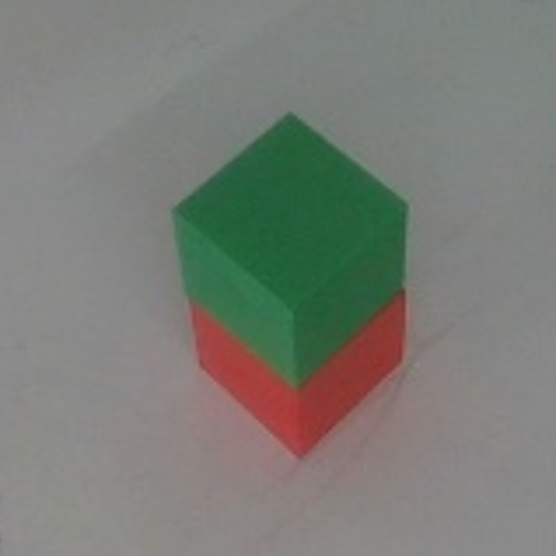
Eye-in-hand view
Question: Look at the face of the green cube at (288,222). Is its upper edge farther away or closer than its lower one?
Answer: farther away

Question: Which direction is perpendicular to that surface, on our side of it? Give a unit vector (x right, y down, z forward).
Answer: [-0.01, -0.39, -0.92]

